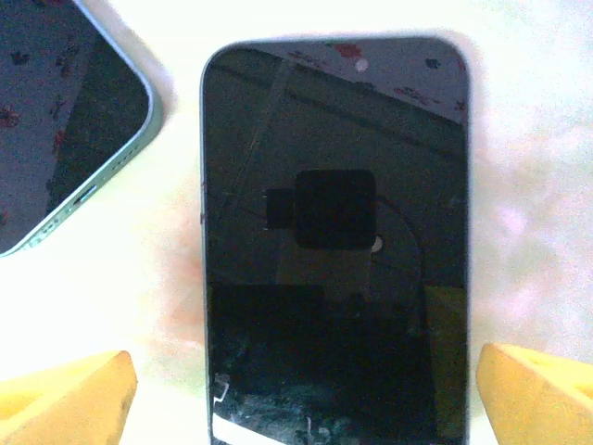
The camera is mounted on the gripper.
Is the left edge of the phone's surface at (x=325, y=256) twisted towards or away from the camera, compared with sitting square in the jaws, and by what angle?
Away by 1°

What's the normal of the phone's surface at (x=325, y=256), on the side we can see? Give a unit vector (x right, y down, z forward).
(-0.04, 0.04, -1.00)

